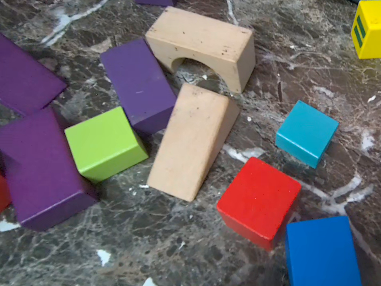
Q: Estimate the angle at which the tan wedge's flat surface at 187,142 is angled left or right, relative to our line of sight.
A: 28° left.
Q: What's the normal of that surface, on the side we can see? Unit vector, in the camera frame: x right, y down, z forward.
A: [-0.46, -0.16, -0.87]
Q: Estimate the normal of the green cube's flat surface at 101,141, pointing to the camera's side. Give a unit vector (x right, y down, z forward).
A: [-0.27, -0.46, -0.84]
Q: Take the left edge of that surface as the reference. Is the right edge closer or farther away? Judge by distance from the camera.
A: Closer.
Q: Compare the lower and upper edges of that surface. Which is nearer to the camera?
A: The lower edge.
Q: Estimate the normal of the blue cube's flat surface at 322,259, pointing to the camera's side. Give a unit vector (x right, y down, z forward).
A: [-0.26, -0.49, -0.84]
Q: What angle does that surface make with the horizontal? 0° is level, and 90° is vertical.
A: 0°.
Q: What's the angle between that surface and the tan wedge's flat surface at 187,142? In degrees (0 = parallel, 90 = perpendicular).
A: 22°.
